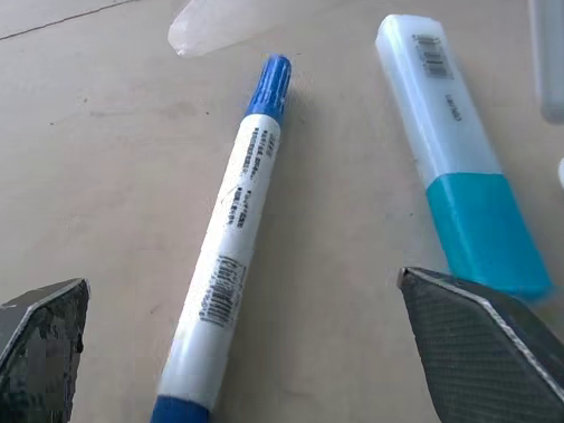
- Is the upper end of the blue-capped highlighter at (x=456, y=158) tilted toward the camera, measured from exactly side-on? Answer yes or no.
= No.
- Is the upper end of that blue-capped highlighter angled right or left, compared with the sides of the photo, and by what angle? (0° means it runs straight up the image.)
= 21° left.
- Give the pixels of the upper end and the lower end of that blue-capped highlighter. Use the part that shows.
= (x=399, y=9) and (x=510, y=304)
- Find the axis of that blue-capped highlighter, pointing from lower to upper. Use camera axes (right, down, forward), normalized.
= x=-0.10, y=-0.81, z=0.58
